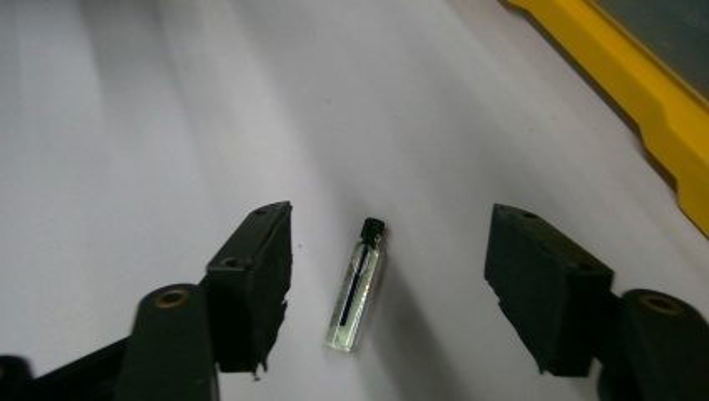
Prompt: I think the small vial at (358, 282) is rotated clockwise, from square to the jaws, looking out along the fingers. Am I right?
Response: yep

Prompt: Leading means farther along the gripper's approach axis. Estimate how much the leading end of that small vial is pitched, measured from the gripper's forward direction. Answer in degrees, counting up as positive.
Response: 55

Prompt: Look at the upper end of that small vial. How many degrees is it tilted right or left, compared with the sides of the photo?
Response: 17° right

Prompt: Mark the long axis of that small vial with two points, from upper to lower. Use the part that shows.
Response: (377, 219) and (338, 350)

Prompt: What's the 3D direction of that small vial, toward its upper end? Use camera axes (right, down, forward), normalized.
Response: [0.29, -0.91, 0.29]

